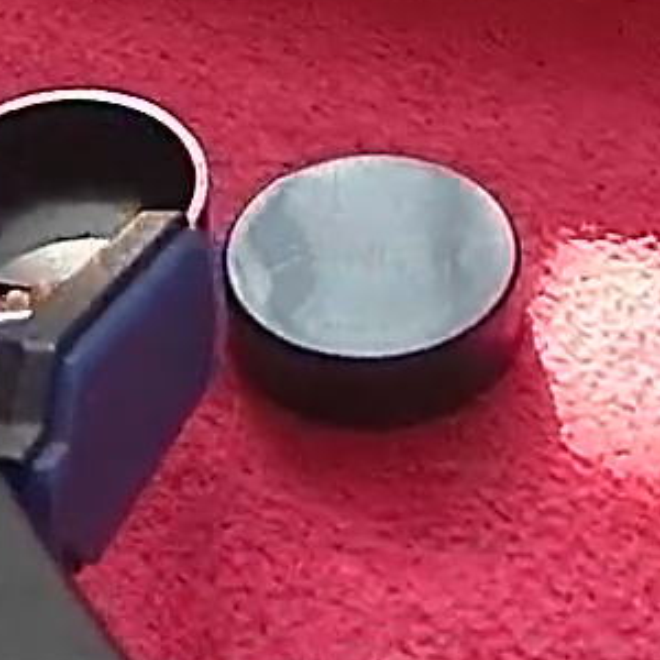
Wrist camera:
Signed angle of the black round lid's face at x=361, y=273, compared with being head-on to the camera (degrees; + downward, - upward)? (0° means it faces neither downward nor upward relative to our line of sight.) -45
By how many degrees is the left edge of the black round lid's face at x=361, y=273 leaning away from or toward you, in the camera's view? Away from me by 4 degrees
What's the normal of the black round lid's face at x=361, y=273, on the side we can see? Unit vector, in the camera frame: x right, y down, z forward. (-0.06, -0.68, -0.73)
